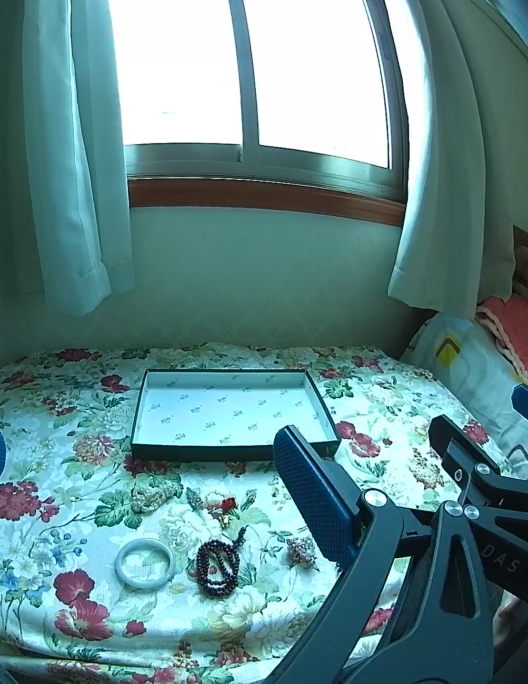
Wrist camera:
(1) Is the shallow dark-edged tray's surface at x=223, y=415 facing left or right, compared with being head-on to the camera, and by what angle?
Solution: 8° right
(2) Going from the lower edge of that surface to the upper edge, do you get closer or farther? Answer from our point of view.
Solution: farther
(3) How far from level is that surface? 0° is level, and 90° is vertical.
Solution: 0°
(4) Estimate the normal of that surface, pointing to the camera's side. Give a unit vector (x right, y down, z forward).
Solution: (0.12, -0.89, -0.45)
